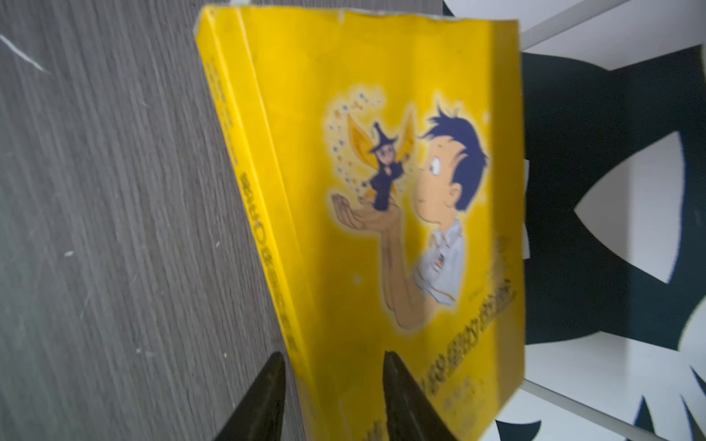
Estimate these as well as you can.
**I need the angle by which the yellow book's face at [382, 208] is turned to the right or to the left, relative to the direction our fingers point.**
31 degrees to the right

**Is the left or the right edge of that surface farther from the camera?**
the right edge

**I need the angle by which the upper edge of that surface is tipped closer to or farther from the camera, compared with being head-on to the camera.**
3 degrees closer to the camera

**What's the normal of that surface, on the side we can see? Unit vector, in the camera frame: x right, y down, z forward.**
[0.56, 0.08, -0.83]

